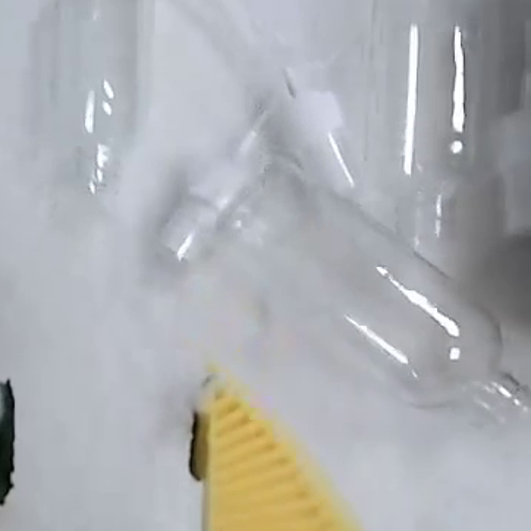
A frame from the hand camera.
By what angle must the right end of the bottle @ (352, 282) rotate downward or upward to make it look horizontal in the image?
Turn it upward by 37 degrees
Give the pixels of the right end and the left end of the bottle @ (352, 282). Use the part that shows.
(525, 414) and (204, 171)
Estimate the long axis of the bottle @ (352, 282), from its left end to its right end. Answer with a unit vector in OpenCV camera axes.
(0.75, 0.63, -0.21)
